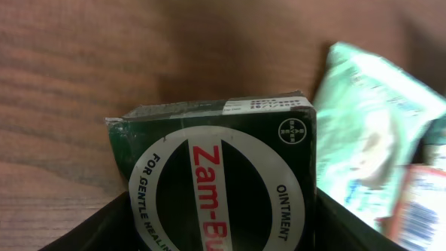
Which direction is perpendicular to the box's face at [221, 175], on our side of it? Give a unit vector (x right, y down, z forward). (-0.11, 0.28, -0.95)
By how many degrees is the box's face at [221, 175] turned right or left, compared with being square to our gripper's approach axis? 7° left
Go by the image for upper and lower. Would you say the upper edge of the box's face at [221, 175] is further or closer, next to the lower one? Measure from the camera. Closer
